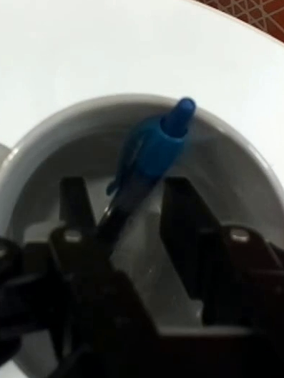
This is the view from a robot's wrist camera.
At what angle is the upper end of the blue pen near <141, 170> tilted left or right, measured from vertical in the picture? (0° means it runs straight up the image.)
Right by 30°
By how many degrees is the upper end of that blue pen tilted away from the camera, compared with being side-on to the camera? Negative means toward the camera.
-47
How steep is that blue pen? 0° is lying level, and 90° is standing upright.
55°
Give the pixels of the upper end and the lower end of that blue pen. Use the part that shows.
<185, 95> and <99, 242>
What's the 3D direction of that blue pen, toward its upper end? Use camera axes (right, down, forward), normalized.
[0.35, -0.58, -0.73]
